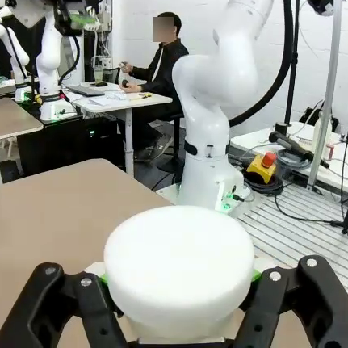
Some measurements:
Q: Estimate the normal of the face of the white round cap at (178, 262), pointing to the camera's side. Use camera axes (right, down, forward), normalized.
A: x=-0.05, y=-0.88, z=-0.48
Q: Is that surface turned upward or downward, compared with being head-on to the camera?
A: upward
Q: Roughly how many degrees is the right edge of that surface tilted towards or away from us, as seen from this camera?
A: towards us by 4°
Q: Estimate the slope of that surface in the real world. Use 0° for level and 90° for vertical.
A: 5°
